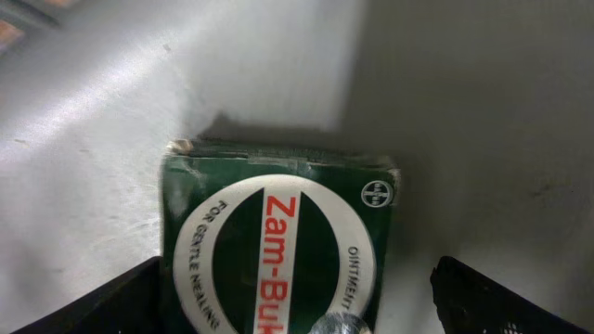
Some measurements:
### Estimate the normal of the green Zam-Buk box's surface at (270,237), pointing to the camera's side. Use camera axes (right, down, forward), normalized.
(0.03, 0.10, -0.99)

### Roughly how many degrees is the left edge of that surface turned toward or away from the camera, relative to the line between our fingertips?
2° toward

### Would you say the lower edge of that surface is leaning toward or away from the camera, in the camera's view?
away

